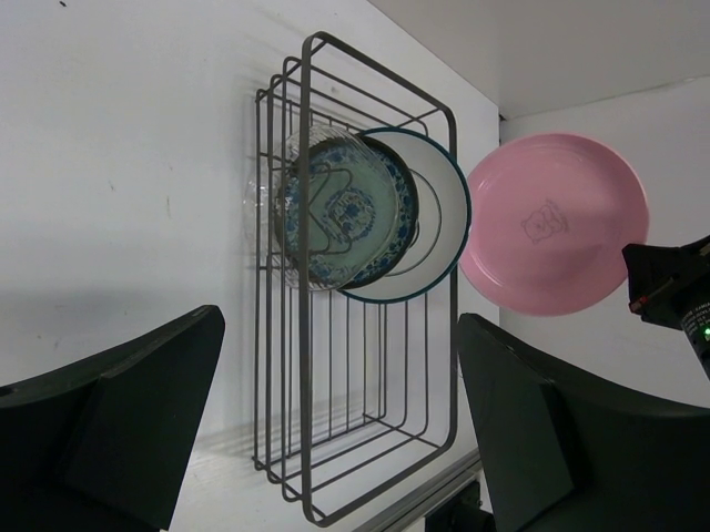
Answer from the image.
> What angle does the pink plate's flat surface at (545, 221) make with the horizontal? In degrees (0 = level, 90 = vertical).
64°.
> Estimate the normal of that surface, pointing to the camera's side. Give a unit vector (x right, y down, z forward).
[-0.22, 0.18, -0.96]
